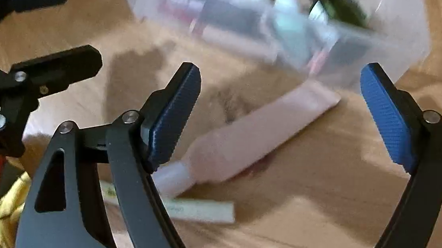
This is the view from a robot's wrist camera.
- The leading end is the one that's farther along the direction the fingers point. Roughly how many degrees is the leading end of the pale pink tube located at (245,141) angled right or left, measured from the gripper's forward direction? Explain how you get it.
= Ends: right (330,84); left (155,187)
Axis, left to right (right, down, forward): x=0.85, y=-0.47, z=0.25
Fingers: x=0.20, y=-0.68, z=0.71
Result: right by 48 degrees
